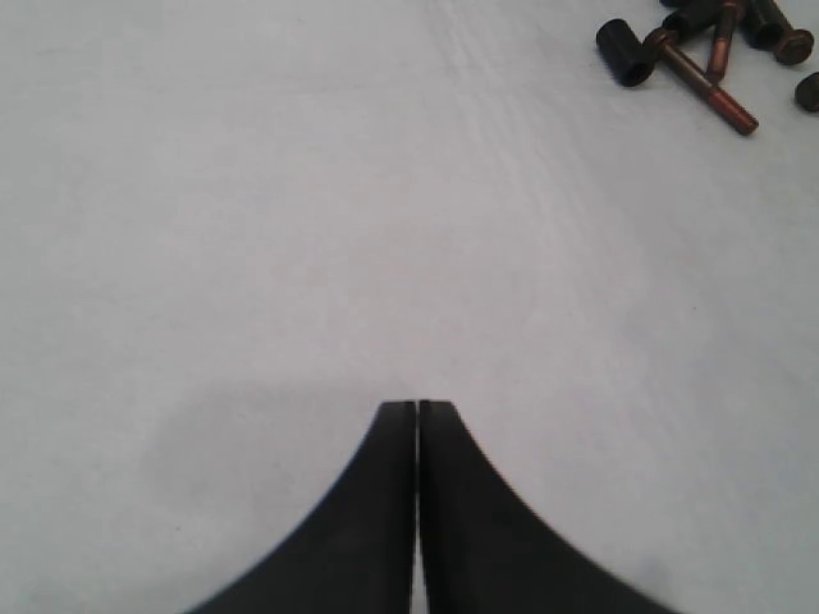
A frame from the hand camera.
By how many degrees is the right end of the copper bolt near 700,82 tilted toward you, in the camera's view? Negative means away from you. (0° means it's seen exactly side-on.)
14
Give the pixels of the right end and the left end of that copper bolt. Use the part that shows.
751,131 and 650,34
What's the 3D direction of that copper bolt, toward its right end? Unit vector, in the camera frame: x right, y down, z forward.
(0.56, 0.78, -0.27)
